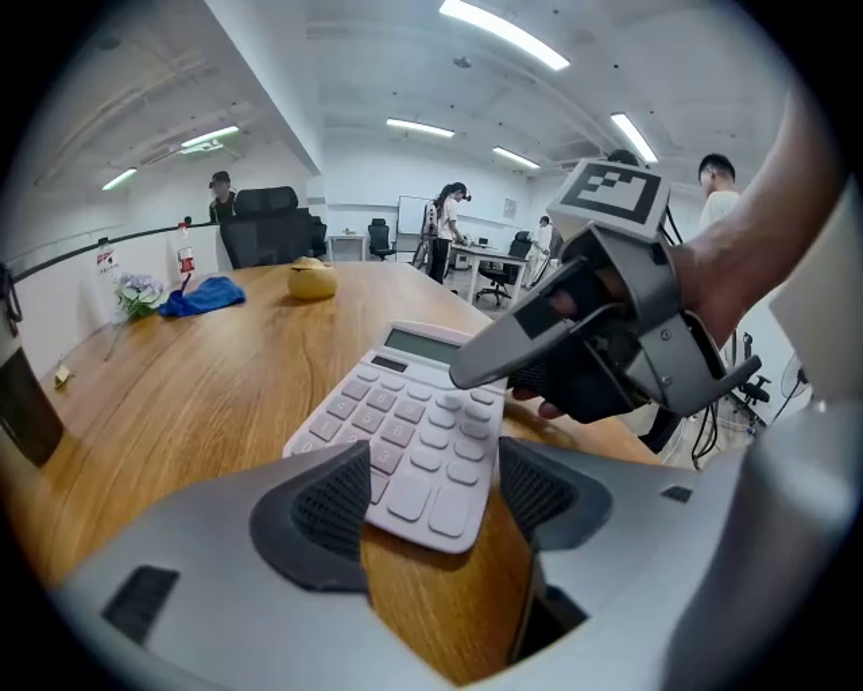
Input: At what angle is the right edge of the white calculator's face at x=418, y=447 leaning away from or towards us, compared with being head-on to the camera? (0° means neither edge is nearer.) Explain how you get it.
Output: Normal (right, down, forward): (0.06, -0.75, -0.66)
Result: 1° away from us
